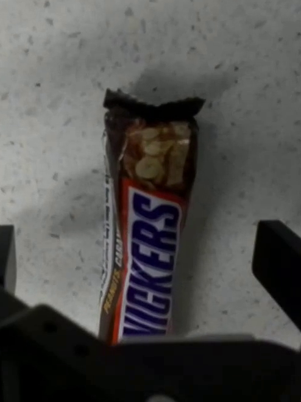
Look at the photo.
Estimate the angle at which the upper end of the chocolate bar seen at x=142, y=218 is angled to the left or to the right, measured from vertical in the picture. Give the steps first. Ends: upper x=155, y=92; lower x=129, y=346
Result: to the right by 6°
